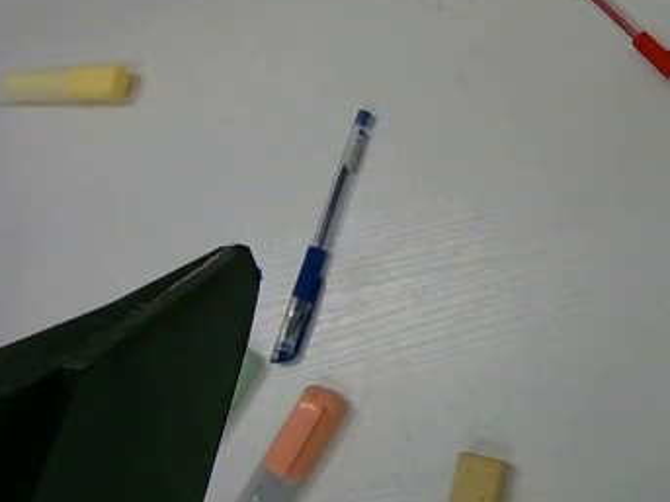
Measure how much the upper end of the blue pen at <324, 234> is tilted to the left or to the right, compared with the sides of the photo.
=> 19° to the right.
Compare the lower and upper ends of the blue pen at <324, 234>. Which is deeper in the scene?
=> The upper end.
